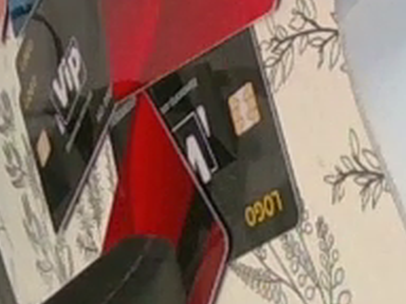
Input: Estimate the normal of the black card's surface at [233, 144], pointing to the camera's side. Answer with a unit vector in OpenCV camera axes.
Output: [-0.89, 0.12, -0.44]
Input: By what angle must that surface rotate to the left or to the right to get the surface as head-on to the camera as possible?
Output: turn it to the right by 62°
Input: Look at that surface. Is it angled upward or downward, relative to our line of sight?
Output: downward
